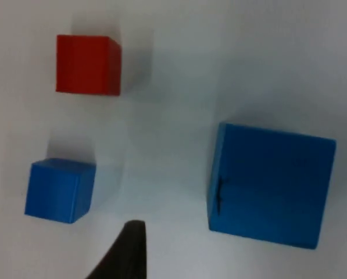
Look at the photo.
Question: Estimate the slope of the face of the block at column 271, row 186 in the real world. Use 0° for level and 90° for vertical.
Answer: 3°

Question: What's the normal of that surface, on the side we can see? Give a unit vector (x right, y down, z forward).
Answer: [-0.10, -0.08, -0.99]

